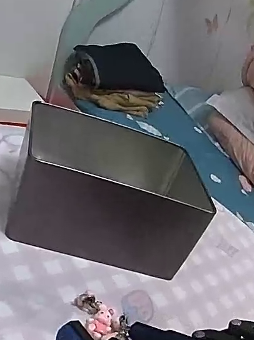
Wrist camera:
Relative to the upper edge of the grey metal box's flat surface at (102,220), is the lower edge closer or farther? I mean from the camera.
Farther
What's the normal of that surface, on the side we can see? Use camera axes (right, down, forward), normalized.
(0.15, 0.53, -0.84)
